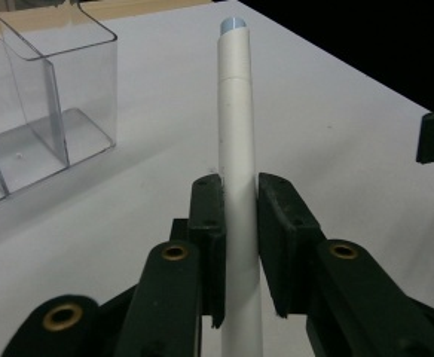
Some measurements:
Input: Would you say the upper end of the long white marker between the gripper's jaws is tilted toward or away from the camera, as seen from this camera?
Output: Away.
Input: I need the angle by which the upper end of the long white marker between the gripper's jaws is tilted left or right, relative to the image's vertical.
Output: Left by 3°.
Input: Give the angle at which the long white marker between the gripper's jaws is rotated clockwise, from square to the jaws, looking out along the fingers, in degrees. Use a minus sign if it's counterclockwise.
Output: -2
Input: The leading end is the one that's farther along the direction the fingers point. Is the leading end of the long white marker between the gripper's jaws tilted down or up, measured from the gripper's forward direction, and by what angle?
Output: Up by 55°.
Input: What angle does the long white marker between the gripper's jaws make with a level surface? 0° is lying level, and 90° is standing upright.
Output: 25°.
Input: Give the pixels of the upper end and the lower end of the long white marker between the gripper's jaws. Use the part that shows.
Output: x=230, y=17 and x=247, y=356
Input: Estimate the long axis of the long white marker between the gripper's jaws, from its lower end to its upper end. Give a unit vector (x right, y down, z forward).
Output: [-0.03, -0.96, 0.29]
